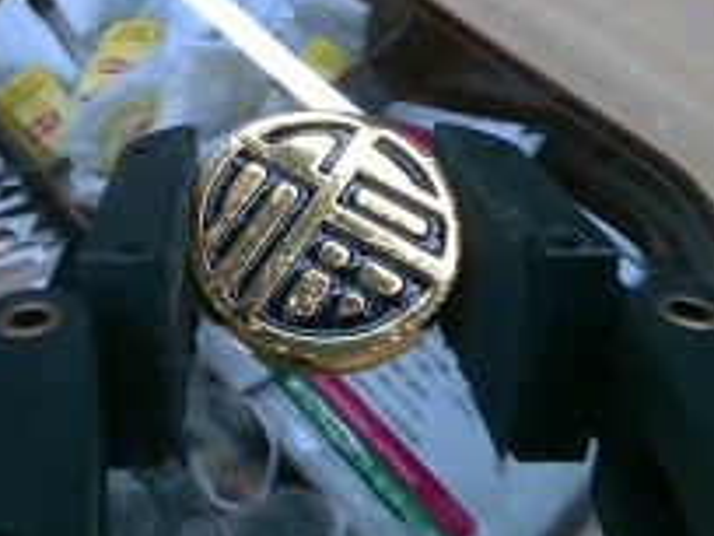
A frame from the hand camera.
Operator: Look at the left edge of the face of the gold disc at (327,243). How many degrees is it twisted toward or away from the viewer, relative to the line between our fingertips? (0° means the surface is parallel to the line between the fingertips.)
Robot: away from the viewer by 5°
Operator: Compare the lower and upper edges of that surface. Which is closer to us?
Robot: the lower edge
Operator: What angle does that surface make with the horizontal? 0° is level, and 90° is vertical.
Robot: 5°
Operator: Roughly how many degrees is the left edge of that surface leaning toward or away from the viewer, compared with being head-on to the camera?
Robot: 0°
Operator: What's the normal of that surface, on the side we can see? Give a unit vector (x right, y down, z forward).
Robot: [0.04, -0.34, -0.94]
